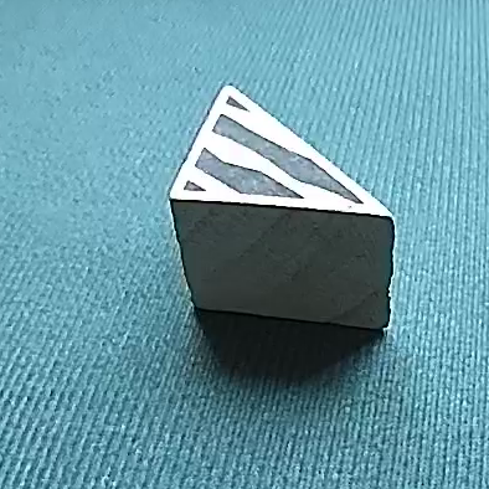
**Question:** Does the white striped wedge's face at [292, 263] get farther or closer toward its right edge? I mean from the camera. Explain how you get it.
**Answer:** Normal (right, down, forward): (-0.24, 0.65, -0.72)
Result: Closer.

